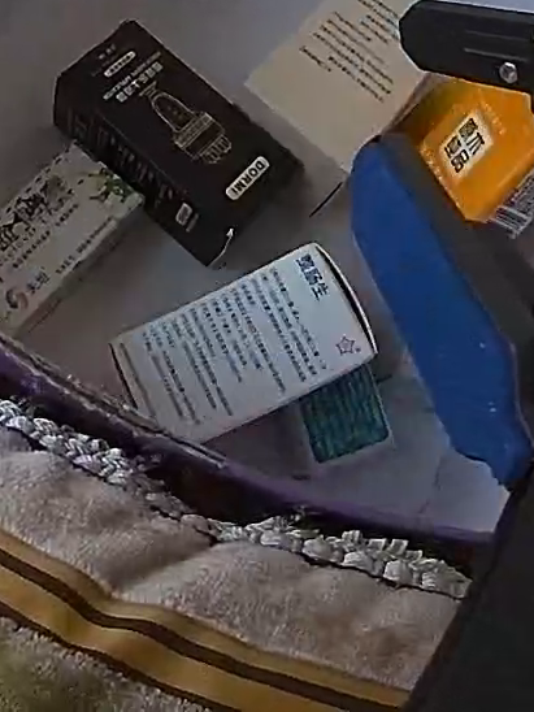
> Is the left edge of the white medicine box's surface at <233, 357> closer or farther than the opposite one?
Farther
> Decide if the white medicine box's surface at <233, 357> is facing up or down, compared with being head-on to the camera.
Up
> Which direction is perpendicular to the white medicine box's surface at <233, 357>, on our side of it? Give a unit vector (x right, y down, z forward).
(-0.26, -0.22, -0.94)
